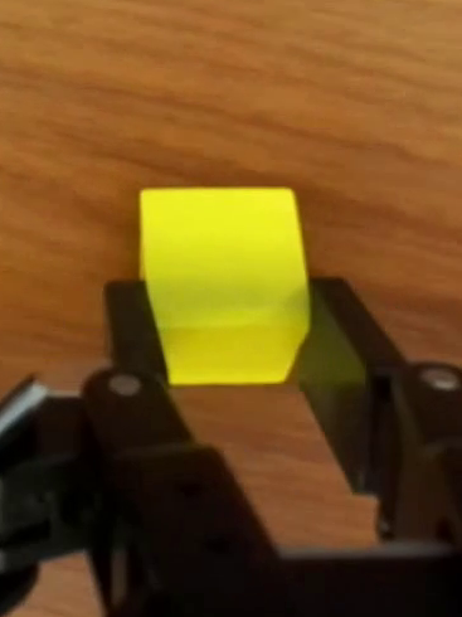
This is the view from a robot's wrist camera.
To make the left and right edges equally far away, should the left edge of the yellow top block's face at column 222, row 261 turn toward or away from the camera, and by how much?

Turn it away from the camera by 8°

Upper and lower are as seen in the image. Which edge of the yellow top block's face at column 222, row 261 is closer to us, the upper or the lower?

Lower

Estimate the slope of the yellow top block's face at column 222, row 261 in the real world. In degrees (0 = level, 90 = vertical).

40°

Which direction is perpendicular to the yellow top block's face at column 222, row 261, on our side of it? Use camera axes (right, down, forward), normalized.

(0.13, -0.40, -0.91)

